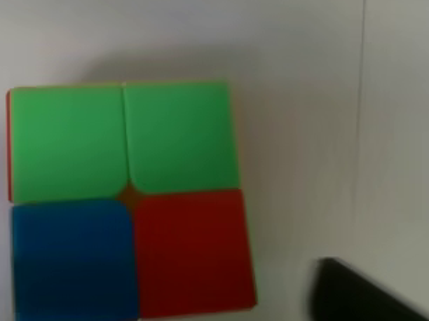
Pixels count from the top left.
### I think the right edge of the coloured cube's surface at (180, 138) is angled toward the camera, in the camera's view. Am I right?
no

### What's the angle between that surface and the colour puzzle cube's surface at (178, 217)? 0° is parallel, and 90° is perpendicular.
1°

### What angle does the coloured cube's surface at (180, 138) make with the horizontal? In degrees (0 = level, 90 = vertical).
5°

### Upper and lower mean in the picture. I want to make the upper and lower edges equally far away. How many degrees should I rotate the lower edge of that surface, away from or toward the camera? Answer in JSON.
{"turn": "away", "degrees": 13}

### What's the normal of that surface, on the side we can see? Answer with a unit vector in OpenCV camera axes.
(0.34, -0.16, -0.93)

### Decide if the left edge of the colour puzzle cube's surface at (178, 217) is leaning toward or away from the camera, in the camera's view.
toward

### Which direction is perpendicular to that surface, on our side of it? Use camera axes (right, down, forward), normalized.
(0.32, -0.18, -0.93)

